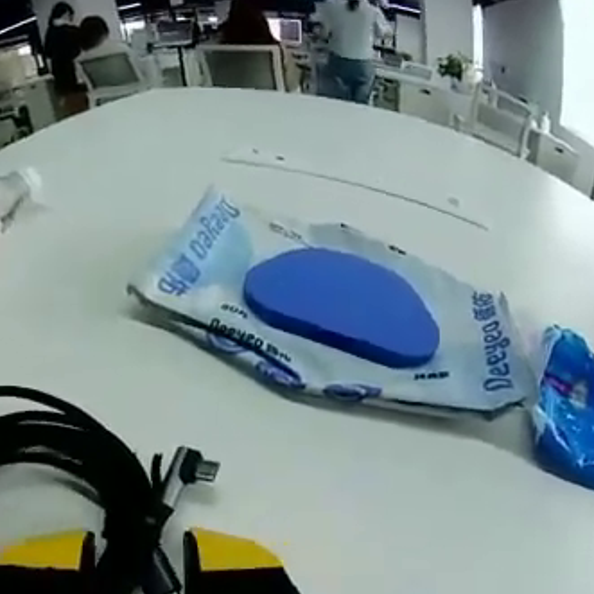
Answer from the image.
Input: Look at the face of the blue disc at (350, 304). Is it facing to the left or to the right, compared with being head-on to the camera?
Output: right
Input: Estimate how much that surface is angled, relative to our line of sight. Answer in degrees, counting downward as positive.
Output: -49
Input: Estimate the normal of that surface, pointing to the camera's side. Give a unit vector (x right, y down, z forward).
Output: (0.13, -0.75, -0.65)
